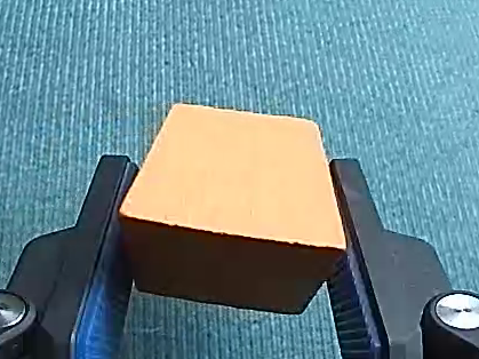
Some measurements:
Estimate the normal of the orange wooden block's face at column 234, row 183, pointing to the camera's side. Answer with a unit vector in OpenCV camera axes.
x=0.11, y=-0.83, z=-0.54
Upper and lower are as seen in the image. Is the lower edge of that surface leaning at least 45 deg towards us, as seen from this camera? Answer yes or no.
Yes
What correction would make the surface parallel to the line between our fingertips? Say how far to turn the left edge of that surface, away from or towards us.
Turn it 5 deg away from us
